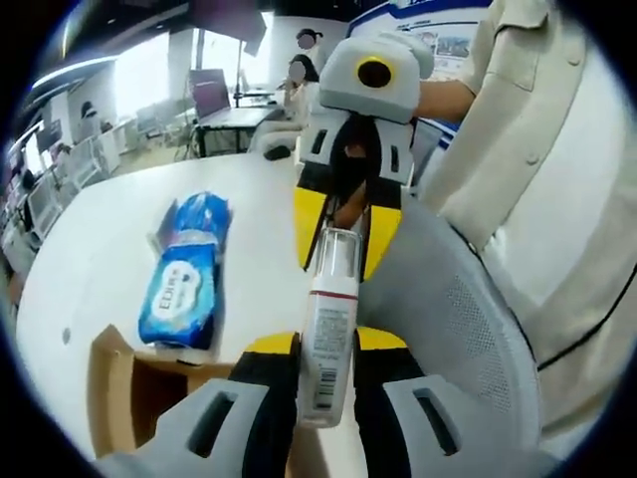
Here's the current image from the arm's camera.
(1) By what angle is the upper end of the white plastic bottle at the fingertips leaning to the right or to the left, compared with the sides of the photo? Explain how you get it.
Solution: Ends: upper <340, 228>; lower <316, 427>
Result: Right by 7 degrees.
